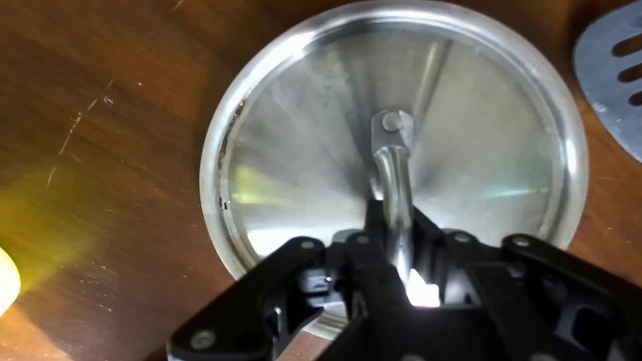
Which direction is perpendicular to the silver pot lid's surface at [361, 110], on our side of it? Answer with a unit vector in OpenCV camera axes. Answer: x=-0.10, y=0.33, z=-0.94
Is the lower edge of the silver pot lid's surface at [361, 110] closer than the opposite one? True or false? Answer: false
